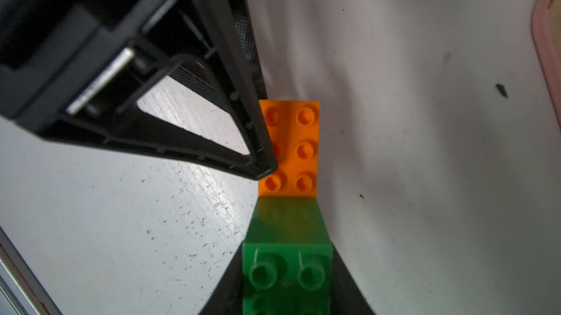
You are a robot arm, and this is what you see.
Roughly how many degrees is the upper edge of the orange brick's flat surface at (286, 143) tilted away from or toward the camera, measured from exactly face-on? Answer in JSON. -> {"direction": "toward", "degrees": 7}
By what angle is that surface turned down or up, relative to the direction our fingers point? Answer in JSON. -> {"direction": "up", "degrees": 21}
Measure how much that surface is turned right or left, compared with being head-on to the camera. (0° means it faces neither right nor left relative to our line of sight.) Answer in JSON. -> {"direction": "right", "degrees": 1}
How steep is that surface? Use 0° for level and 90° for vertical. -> 5°
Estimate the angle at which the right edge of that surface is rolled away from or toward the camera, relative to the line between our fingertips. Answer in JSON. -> {"direction": "away", "degrees": 1}
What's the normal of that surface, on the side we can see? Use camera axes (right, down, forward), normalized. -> (-0.01, 0.19, -0.98)
